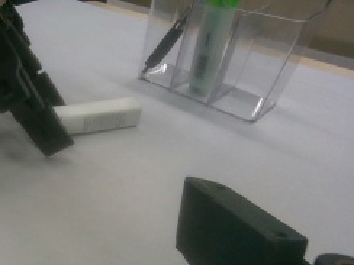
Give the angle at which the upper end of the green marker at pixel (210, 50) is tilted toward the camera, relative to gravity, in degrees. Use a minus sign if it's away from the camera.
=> 1
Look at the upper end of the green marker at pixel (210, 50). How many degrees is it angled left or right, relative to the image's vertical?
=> Right by 16°.
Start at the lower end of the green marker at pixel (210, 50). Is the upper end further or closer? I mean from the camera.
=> Closer.
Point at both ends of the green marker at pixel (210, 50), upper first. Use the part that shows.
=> (224, 0) and (197, 95)
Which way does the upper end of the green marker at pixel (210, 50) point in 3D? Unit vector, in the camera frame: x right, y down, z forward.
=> [0.18, -0.82, -0.54]
